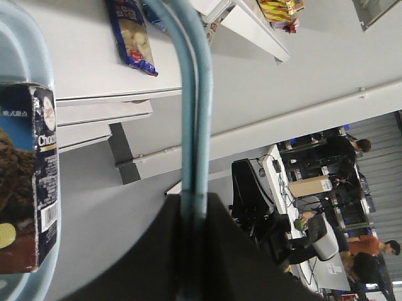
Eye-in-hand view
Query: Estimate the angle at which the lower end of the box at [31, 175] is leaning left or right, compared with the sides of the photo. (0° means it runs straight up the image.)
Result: right by 1°
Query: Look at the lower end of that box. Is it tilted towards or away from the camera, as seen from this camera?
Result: away from the camera
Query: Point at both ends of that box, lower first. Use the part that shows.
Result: [33, 271] and [29, 83]
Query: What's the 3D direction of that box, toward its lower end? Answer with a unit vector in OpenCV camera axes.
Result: [-0.01, 1.00, 0.09]
